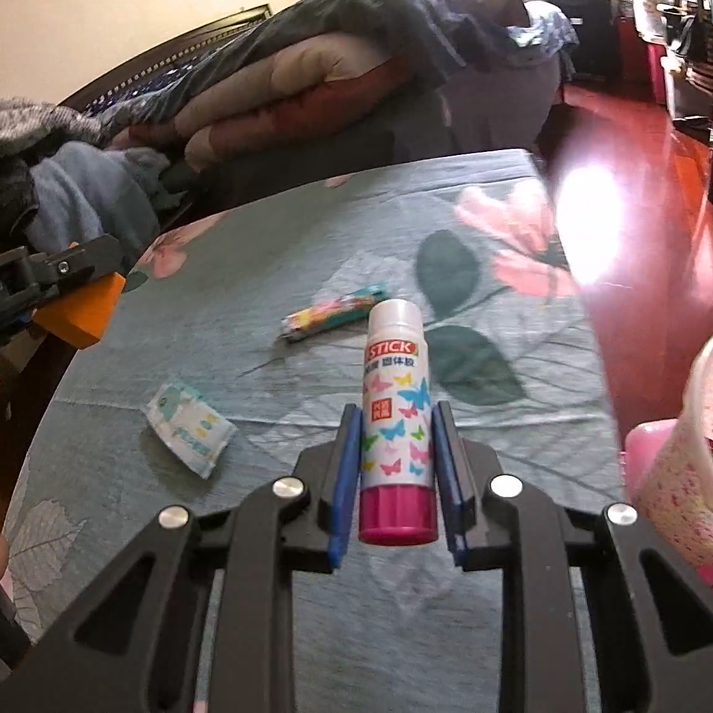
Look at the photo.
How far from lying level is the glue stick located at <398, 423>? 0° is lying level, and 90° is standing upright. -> 5 deg
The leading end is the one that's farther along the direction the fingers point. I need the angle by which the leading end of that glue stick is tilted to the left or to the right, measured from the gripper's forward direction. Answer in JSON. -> {"direction": "none", "degrees": 0}
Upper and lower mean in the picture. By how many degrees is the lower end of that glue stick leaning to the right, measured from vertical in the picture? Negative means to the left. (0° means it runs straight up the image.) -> 0
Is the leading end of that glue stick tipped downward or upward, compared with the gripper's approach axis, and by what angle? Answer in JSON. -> {"direction": "up", "degrees": 37}
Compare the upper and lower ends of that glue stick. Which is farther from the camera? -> the upper end
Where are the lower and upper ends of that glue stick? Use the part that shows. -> <398, 546> and <397, 299>
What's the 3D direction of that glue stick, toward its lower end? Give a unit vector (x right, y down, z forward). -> (-0.06, 0.84, -0.54)
